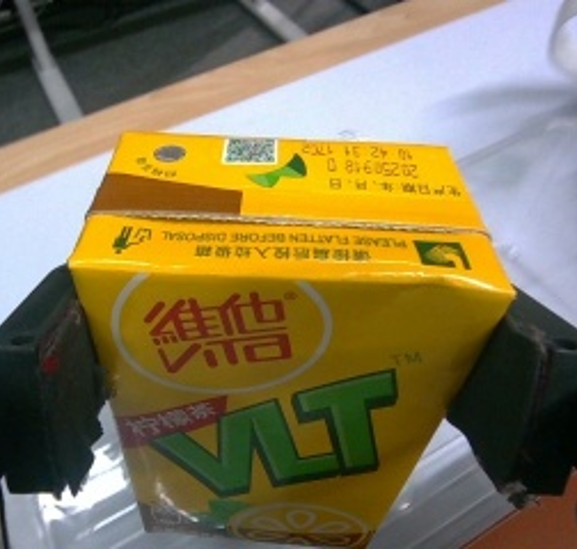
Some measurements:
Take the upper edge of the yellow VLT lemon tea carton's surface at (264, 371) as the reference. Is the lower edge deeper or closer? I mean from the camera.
deeper

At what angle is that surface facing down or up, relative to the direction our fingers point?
22 degrees down

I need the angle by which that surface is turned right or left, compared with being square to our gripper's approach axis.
4 degrees left

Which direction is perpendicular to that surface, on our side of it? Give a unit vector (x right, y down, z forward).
[0.04, 0.64, -0.77]

